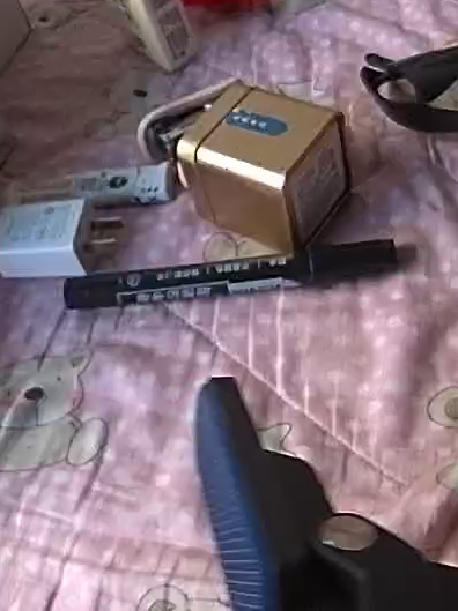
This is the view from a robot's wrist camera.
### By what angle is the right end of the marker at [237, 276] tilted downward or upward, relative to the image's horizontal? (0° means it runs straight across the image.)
Upward by 7°

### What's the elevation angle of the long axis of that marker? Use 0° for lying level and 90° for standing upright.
1°

